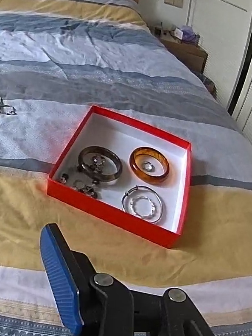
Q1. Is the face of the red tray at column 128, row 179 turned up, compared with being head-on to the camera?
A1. Yes

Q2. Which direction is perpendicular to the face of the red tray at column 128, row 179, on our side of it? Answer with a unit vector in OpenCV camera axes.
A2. x=0.30, y=-0.66, z=-0.69

